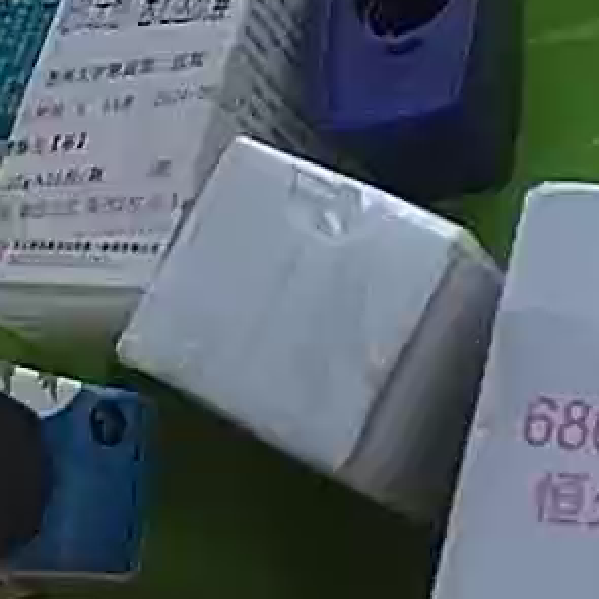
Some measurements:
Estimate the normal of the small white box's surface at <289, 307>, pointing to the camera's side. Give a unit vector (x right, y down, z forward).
[-0.46, -0.33, -0.82]
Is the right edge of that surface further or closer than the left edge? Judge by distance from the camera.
Closer
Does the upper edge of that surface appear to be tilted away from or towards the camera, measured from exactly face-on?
Away
